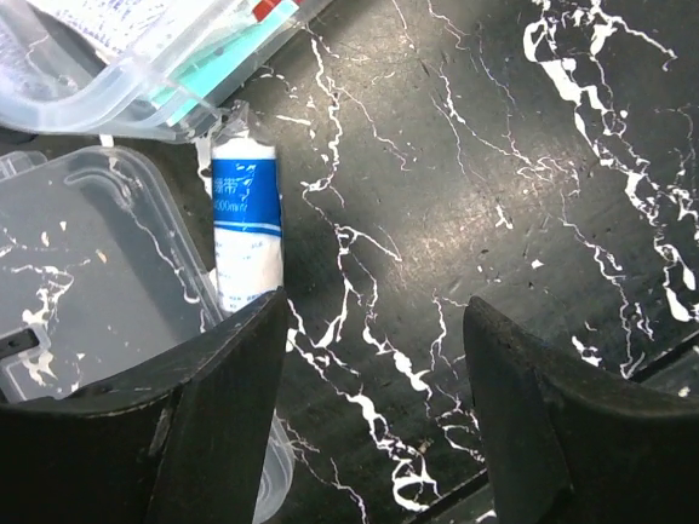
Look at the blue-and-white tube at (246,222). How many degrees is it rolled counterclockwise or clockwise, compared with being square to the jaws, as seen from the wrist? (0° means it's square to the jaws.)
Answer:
0°
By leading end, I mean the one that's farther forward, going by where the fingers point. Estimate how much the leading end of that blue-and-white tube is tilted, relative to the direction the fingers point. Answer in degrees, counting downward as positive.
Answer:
-51
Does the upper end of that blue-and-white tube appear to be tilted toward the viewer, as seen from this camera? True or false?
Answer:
True
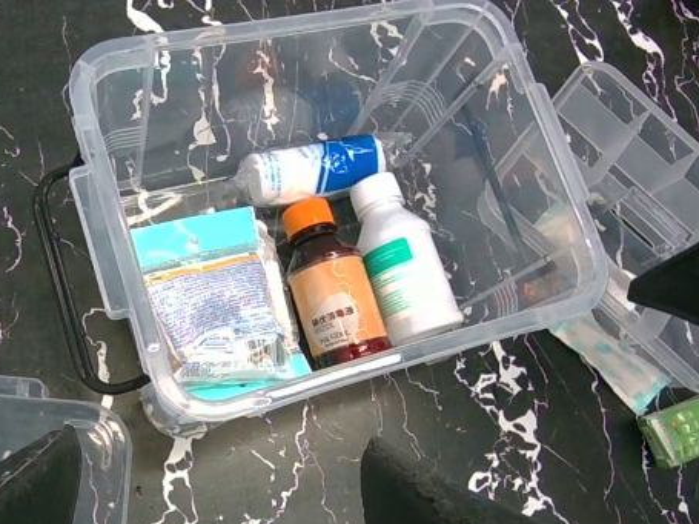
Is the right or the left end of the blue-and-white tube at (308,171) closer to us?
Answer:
The left end
